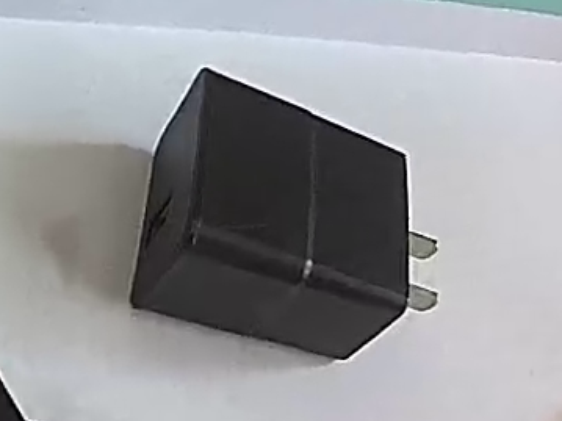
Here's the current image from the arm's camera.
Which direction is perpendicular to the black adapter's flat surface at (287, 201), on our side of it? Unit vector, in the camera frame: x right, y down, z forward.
[0.48, -0.48, -0.74]
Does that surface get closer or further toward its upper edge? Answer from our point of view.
further
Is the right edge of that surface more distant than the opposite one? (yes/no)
yes
